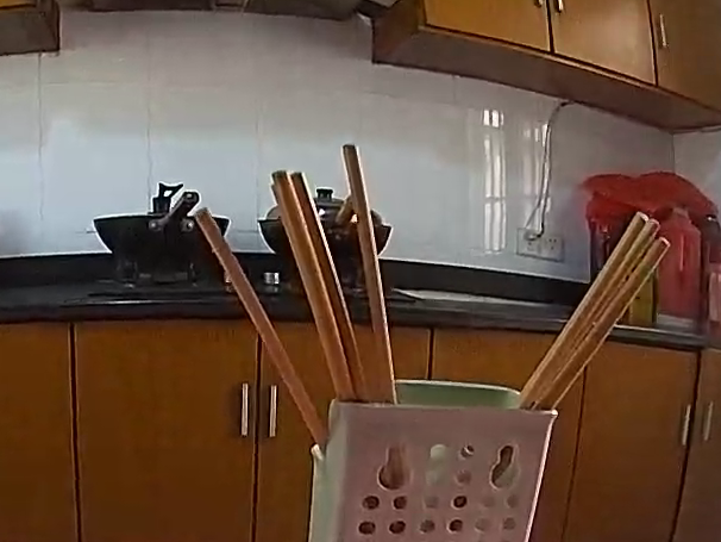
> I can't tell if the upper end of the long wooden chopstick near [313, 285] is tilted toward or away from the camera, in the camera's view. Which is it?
toward
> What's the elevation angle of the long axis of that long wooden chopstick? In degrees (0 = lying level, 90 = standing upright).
61°
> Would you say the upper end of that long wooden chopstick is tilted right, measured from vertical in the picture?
no
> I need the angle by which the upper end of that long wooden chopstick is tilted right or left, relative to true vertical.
19° left
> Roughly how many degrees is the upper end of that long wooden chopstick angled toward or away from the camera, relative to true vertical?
23° toward
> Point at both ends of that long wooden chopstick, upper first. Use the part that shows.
[276, 171] and [347, 400]
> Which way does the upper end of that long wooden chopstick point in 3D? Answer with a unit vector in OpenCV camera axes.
[-0.23, -0.90, -0.38]
